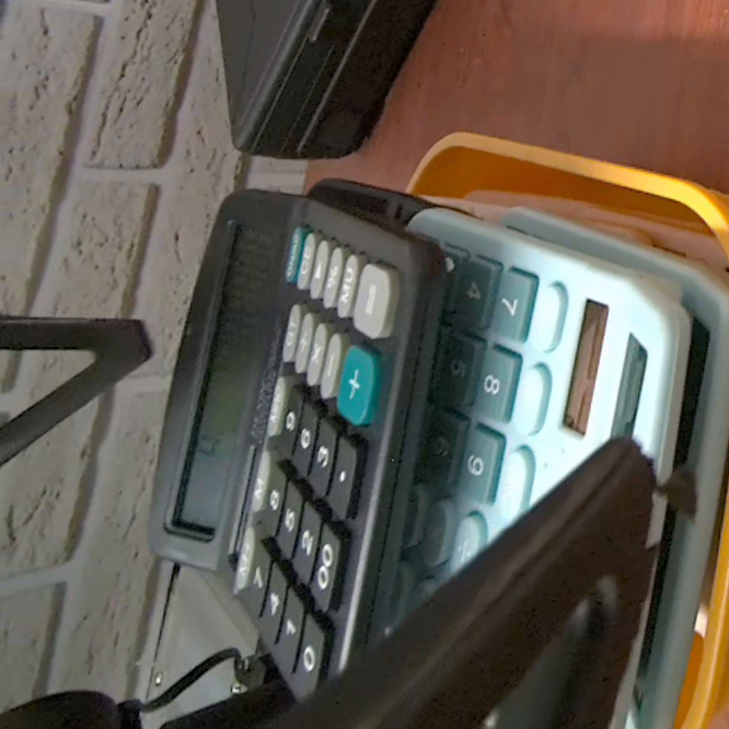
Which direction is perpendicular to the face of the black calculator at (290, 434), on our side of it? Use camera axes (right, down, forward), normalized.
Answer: (-0.95, 0.03, -0.31)
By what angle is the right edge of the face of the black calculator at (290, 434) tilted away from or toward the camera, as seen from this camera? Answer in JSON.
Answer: {"direction": "toward", "degrees": 75}
